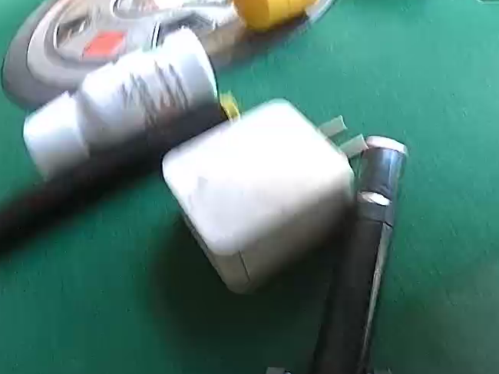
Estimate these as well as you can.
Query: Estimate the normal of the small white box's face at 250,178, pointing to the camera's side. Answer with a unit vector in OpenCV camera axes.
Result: (-0.13, -0.59, -0.80)
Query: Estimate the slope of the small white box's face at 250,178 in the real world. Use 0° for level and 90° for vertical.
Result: 4 degrees
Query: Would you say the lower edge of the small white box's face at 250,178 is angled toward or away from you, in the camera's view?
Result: Toward me
